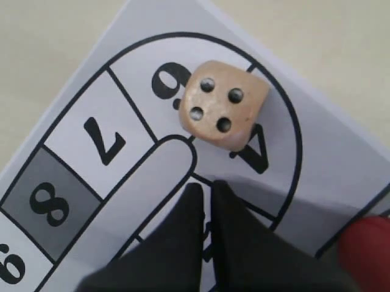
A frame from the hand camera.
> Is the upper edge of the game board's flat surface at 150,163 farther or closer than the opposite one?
closer
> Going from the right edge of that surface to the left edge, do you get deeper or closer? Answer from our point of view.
deeper
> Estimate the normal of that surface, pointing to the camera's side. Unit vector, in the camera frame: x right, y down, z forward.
x=-0.22, y=0.08, z=-0.97
